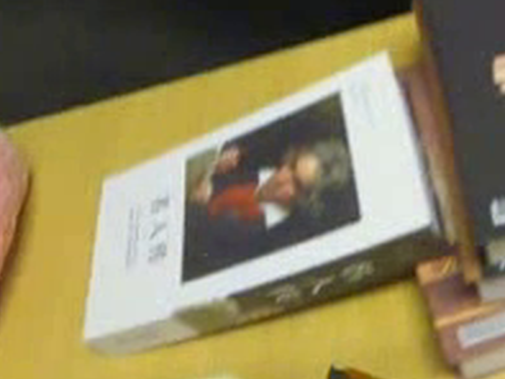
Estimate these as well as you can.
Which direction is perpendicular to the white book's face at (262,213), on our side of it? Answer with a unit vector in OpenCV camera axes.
(-0.53, -0.54, -0.65)
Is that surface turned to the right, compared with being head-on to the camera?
No
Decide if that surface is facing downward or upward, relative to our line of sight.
Up
